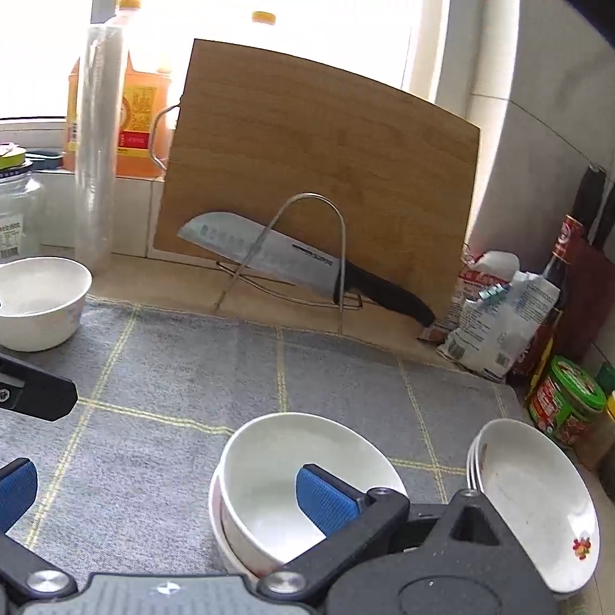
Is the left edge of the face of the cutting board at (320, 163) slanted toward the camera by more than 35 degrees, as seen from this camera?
no
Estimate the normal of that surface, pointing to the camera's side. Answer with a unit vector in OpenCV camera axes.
(0.19, 0.19, -0.96)
